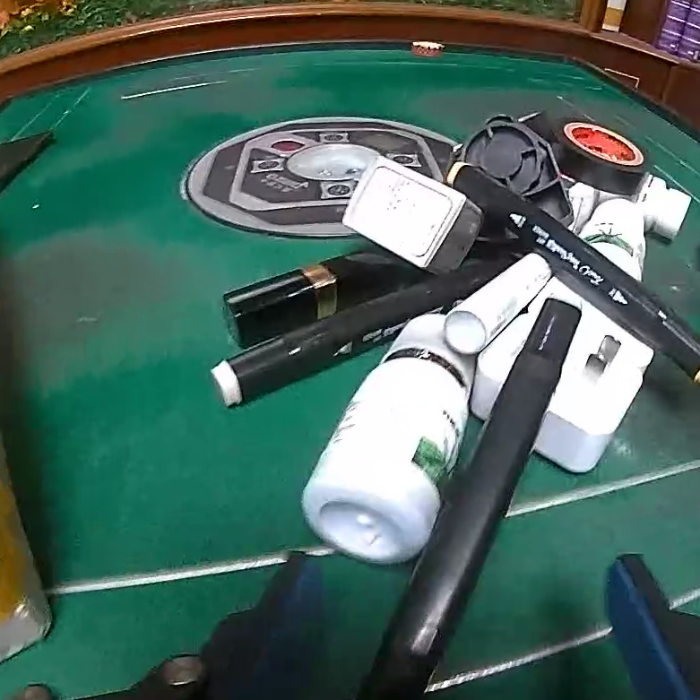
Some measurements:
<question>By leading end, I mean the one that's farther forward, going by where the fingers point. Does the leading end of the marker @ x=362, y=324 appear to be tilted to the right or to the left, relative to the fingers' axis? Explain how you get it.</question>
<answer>Ends: right x=509, y=264; left x=218, y=391
Axis, left to right (right, down, forward): [0.84, -0.38, 0.40]
Fingers: [0.19, -0.15, 0.97]
Result: To the right</answer>
